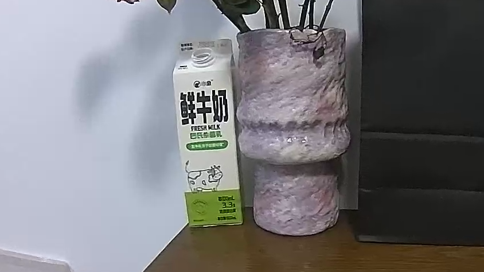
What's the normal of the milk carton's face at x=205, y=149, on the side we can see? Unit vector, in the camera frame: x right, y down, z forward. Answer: (-0.06, 0.20, -0.98)
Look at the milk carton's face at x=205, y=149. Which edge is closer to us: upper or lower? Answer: Upper
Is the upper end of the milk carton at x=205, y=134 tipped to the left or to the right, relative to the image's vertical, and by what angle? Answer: Left by 4°
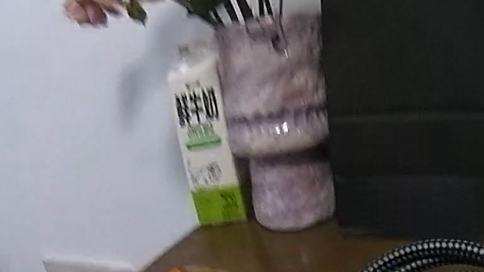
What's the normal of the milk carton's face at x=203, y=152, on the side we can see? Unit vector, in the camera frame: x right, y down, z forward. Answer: (-0.36, 0.23, -0.91)
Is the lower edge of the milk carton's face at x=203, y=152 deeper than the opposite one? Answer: Yes
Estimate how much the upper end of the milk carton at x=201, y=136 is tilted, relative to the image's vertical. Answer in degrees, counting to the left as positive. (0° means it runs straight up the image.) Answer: 11
